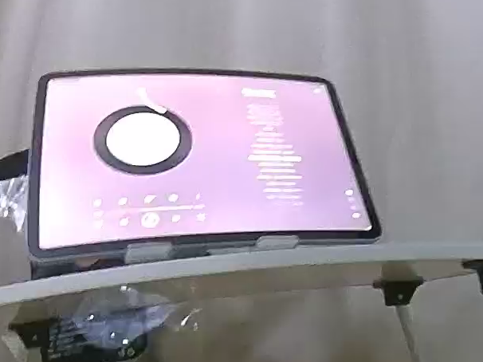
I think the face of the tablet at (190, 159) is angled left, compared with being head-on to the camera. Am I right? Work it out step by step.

Normal (right, down, forward): [0.24, -0.64, -0.73]
Result: no

